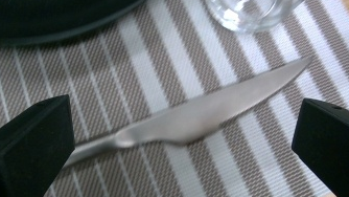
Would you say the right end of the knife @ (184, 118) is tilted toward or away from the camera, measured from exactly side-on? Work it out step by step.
Ends: right (315, 70); left (62, 162)
Axis, left to right (right, down, forward): [0.93, -0.32, 0.19]
Result: away from the camera
